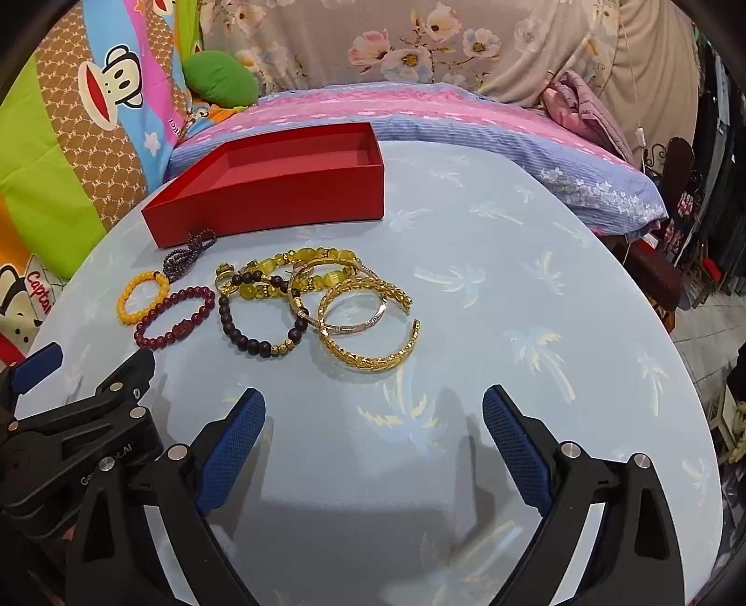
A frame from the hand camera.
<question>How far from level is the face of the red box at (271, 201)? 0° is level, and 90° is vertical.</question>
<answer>88 deg</answer>
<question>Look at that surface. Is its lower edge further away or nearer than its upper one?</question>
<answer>further away</answer>
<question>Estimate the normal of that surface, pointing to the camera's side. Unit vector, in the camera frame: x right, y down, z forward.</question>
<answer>[0.07, 0.74, -0.67]</answer>
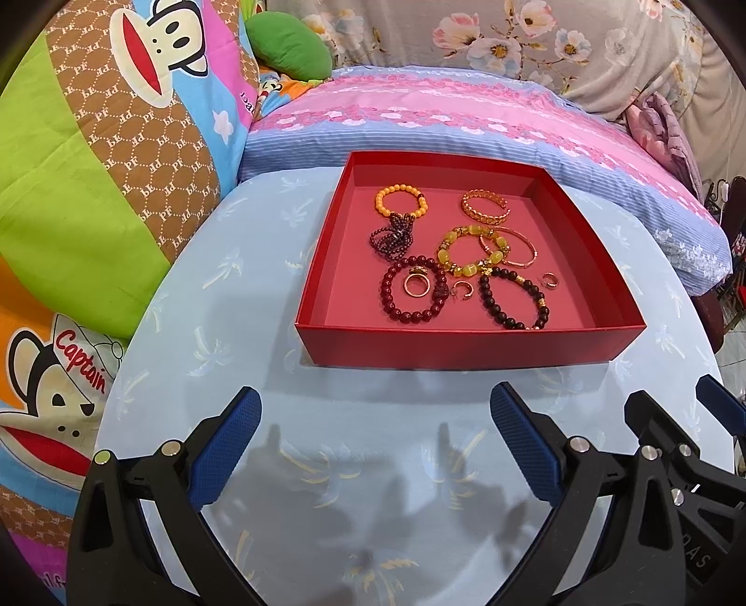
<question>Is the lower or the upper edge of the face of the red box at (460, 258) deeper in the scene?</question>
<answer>upper</answer>
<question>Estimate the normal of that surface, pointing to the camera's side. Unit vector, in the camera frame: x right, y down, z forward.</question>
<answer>[-0.04, -0.61, -0.79]</answer>
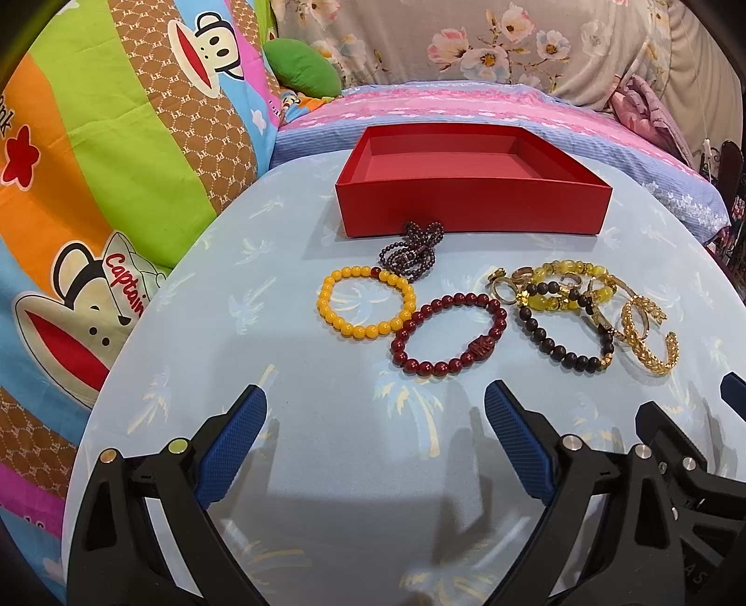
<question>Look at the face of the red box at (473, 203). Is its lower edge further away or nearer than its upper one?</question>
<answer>further away</answer>
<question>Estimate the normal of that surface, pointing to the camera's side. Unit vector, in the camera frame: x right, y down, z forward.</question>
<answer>[-0.07, 0.74, -0.67]</answer>
